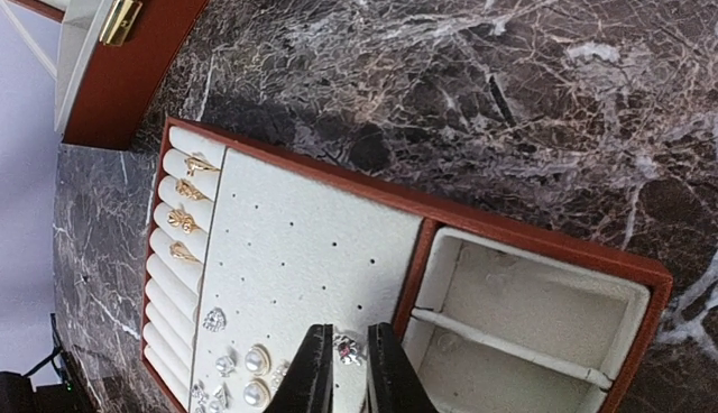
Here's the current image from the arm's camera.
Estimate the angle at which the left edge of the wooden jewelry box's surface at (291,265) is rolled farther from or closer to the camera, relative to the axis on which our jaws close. Farther by 37 degrees.
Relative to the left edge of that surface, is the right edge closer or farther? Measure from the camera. Closer.
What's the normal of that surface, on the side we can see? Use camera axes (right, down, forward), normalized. x=-0.58, y=-0.01, z=-0.81
